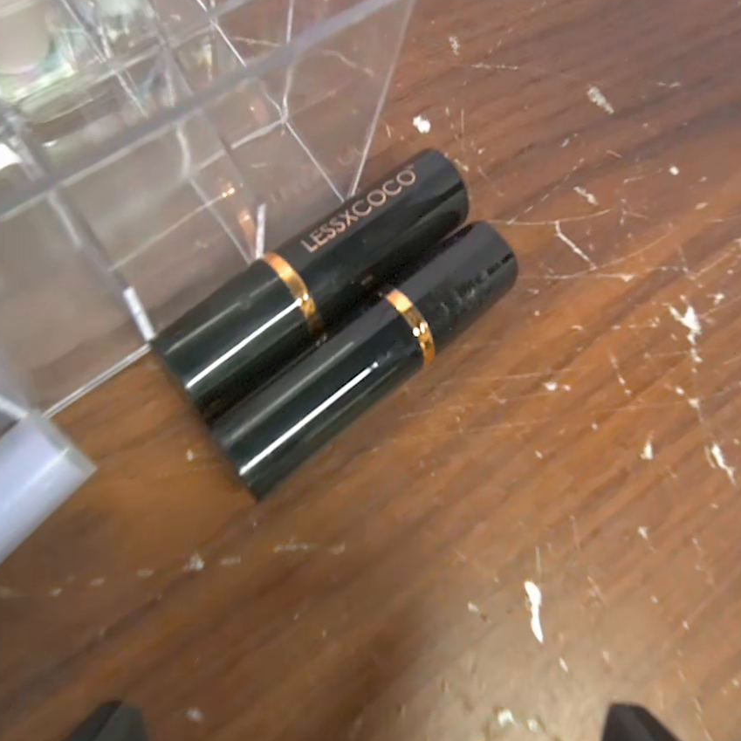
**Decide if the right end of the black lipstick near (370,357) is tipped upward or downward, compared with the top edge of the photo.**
Up

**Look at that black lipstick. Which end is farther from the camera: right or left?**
Right

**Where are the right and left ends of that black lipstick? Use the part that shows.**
(509,247) and (233,466)

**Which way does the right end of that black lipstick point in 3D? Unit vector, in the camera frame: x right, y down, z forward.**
[0.76, -0.57, 0.32]

